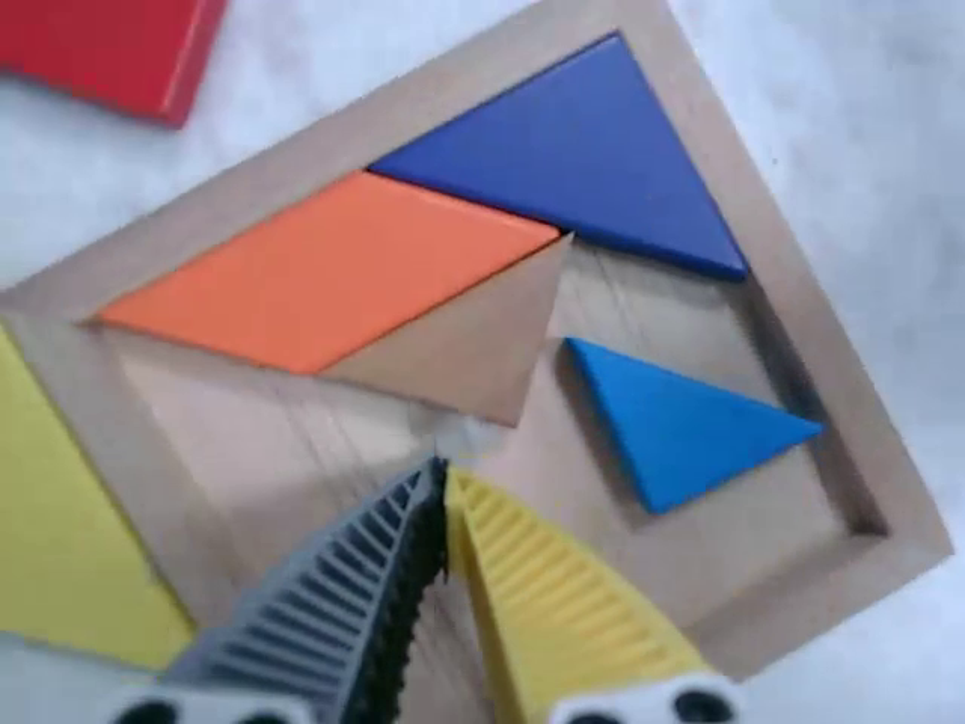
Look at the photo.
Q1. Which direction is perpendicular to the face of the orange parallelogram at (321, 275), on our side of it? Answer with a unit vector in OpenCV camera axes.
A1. x=0.07, y=0.02, z=-1.00

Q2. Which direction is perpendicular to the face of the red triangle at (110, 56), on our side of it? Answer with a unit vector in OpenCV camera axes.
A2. x=0.07, y=0.02, z=-1.00

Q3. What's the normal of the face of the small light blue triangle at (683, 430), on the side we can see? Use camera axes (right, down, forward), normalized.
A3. x=0.05, y=-0.01, z=-1.00

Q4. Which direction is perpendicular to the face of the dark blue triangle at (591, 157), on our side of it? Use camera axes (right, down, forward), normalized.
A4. x=0.09, y=0.00, z=-1.00

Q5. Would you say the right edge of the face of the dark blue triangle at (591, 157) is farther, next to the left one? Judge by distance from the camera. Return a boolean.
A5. true

